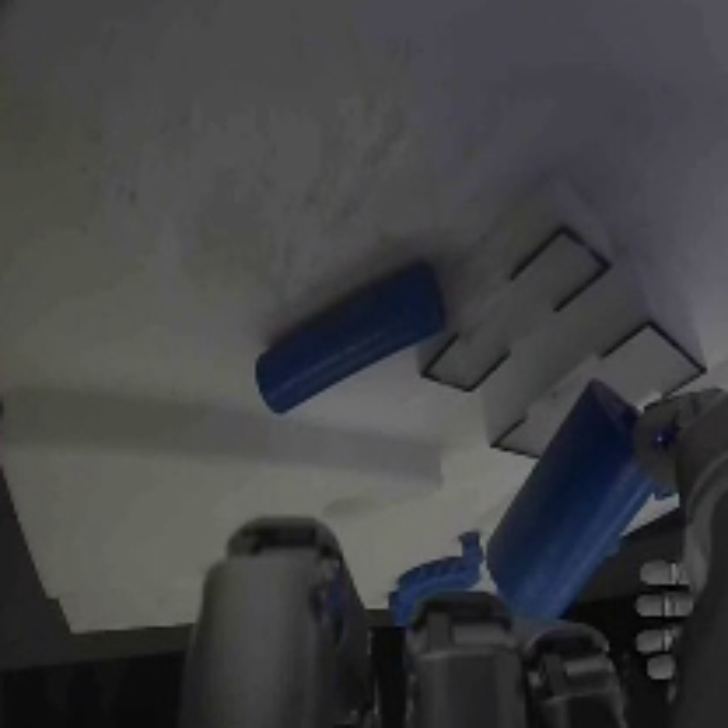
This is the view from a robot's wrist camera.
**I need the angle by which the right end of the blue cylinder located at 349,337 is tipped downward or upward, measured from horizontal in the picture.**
29 degrees upward.

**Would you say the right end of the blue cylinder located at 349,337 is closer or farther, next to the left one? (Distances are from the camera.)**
Closer.

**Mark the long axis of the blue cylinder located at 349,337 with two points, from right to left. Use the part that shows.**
440,292 and 260,390

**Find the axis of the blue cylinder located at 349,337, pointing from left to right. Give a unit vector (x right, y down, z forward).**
[0.88, -0.35, -0.33]

